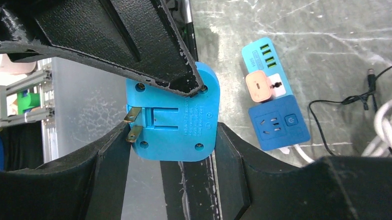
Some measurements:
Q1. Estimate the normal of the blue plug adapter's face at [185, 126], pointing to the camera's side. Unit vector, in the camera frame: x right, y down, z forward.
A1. (0.02, 0.45, -0.89)

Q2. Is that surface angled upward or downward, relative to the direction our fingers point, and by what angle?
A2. Upward by 26 degrees

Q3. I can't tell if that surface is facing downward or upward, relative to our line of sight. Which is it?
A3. Downward

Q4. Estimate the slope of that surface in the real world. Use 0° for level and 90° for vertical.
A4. 37 degrees

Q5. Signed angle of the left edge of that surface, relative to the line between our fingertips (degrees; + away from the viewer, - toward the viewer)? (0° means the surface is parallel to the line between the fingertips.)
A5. 1

